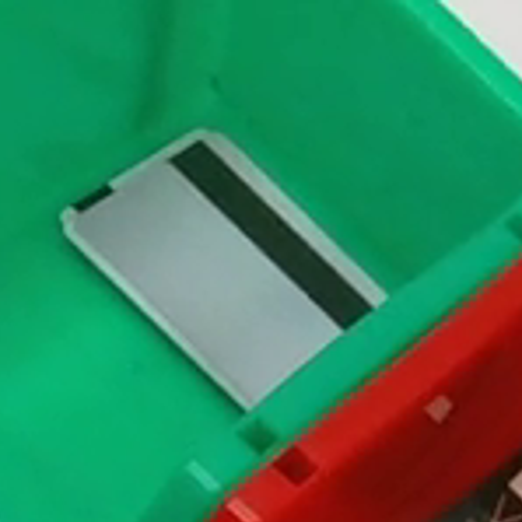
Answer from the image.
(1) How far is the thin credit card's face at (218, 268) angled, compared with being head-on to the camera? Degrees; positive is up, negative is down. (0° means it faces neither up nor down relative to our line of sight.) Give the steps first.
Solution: Normal (right, down, forward): [0.15, -0.60, -0.78]
Result: 37
